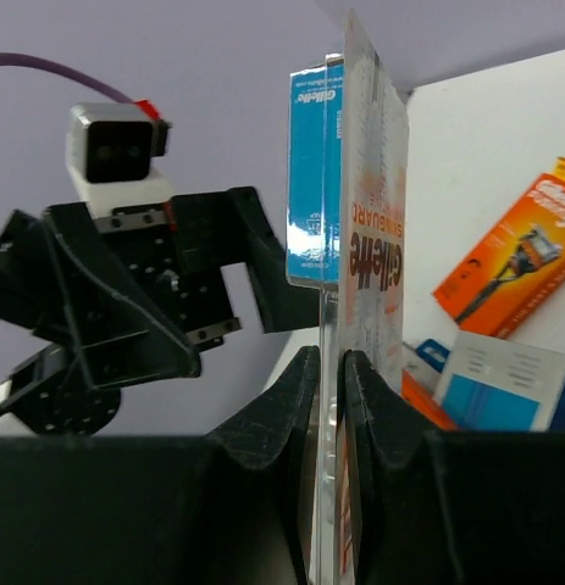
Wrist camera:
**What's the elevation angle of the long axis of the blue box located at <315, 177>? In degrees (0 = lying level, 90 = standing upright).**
25°.

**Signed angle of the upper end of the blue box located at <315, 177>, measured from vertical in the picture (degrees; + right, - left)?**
1

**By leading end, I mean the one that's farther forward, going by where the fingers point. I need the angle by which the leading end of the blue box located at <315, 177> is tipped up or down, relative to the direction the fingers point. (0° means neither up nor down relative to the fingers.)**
42° up.

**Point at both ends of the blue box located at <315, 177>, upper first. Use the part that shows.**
<318, 56> and <312, 286>

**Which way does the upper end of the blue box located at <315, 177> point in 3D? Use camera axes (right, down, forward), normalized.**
[0.02, -1.00, -0.03]

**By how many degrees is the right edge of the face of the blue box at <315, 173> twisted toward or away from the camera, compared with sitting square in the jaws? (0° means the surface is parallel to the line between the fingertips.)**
24° toward.

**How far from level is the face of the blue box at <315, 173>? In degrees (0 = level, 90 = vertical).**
39°.

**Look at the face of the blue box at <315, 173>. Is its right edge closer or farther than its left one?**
Closer.

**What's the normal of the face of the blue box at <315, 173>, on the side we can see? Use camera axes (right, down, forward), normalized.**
[-0.49, 0.02, -0.87]

